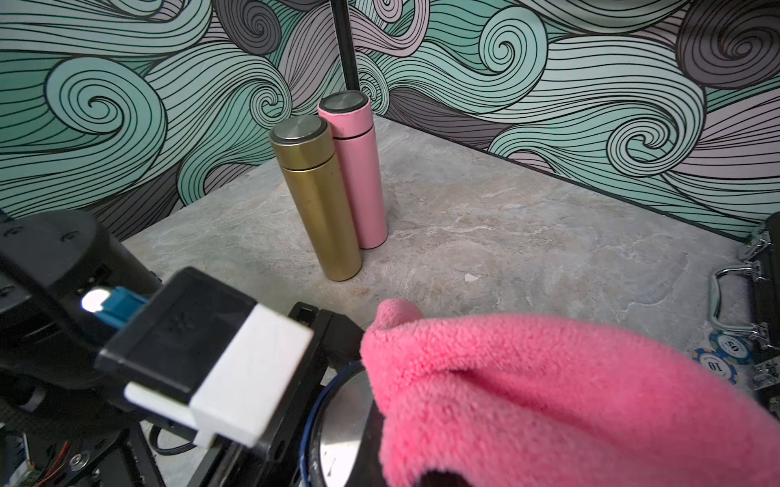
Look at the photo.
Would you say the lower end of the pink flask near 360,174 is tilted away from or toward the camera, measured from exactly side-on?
away
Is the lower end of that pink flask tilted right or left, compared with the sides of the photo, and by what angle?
right by 10 degrees
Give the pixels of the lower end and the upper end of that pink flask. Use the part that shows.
374,247 and 345,90
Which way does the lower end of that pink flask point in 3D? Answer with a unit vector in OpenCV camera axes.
[0.08, 0.66, 0.75]
